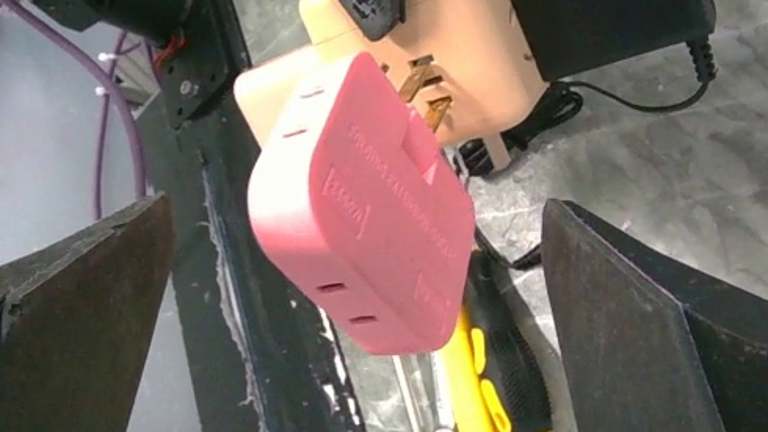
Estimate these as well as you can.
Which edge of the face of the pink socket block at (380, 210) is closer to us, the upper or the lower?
Lower

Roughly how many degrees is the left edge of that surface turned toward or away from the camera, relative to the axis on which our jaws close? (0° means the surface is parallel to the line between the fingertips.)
55 degrees toward

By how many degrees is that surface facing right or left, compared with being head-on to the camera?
55 degrees right

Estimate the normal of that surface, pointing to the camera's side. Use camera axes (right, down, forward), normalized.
[0.81, -0.14, -0.56]

